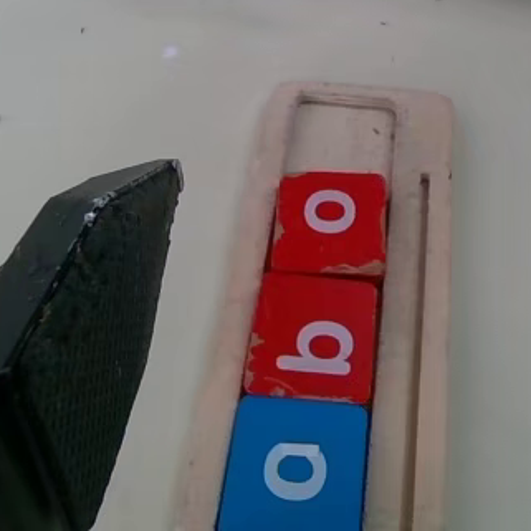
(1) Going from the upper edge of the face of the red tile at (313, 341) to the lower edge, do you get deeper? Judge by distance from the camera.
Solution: No
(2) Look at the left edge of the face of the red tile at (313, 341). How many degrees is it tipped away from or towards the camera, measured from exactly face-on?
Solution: 0°
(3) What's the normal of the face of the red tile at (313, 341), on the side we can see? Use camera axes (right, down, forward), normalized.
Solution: x=-0.07, y=-0.40, z=-0.92
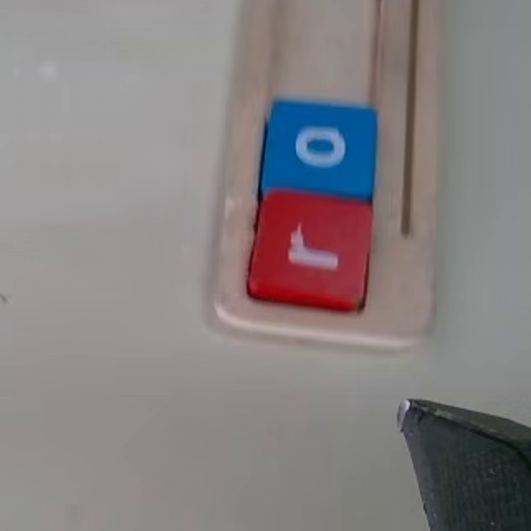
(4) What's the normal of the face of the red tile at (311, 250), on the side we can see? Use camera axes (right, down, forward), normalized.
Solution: x=0.15, y=-0.40, z=-0.90
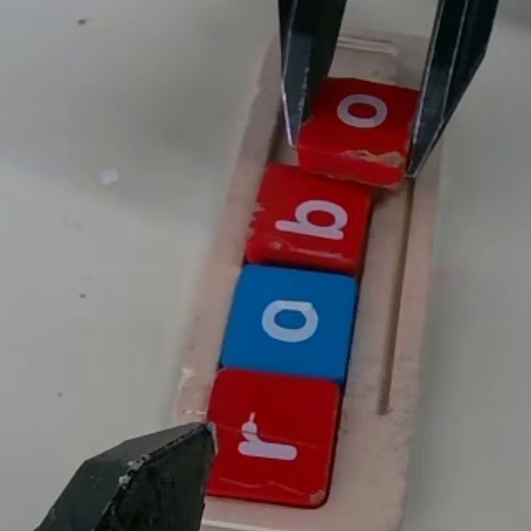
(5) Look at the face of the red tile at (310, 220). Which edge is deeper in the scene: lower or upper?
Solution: Upper
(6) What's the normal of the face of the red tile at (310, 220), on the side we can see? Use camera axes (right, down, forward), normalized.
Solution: x=-0.11, y=-0.59, z=-0.80
